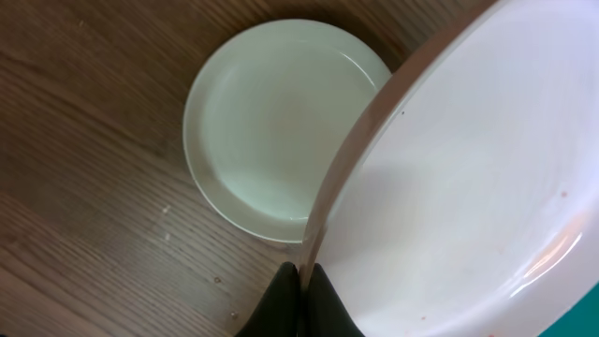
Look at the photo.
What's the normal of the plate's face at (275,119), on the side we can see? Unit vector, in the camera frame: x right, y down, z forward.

x=0.06, y=0.24, z=-0.97

